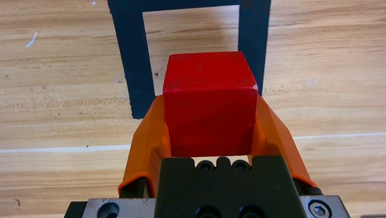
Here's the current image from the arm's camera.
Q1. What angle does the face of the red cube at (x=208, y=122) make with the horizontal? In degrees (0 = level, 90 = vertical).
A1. 3 degrees.

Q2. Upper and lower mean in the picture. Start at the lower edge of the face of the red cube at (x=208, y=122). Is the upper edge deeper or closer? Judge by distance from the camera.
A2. Closer.

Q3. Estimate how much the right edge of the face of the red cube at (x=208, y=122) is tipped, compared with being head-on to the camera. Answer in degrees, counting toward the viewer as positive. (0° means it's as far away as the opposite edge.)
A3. -4

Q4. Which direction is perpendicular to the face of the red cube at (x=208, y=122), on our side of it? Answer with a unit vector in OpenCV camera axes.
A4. x=0.00, y=0.59, z=-0.81

